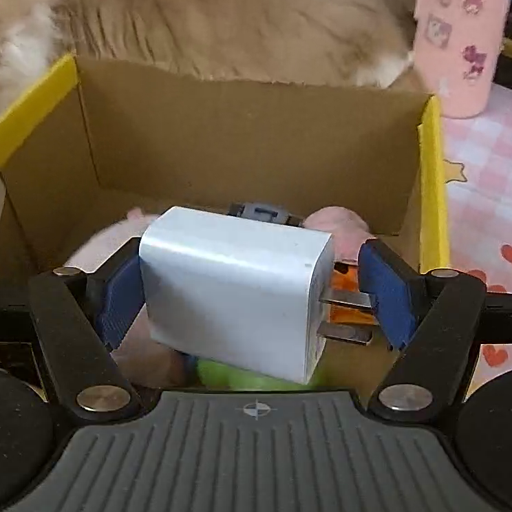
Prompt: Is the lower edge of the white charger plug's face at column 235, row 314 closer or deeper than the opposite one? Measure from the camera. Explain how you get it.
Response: Normal (right, down, forward): [-0.30, 0.59, -0.75]
Result: deeper

